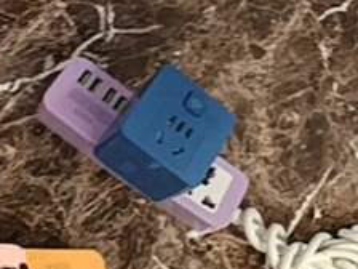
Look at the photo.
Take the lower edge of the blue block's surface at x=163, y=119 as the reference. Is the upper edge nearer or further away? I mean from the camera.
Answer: further away
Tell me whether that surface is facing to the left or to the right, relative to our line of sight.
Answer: right
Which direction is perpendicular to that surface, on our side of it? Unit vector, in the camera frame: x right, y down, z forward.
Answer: [0.41, -0.29, -0.87]
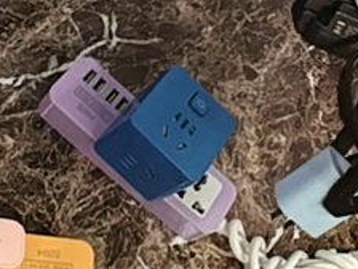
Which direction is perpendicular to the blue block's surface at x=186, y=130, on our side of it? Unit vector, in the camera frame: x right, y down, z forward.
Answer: [0.48, -0.32, -0.81]
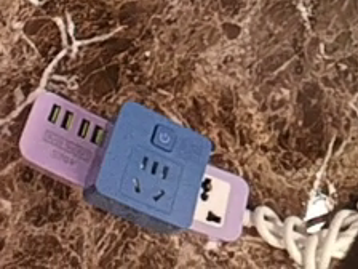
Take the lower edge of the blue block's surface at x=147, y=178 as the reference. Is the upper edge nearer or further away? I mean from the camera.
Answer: further away
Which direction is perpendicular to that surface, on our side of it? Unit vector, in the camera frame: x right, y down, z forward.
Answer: [0.27, -0.22, -0.94]
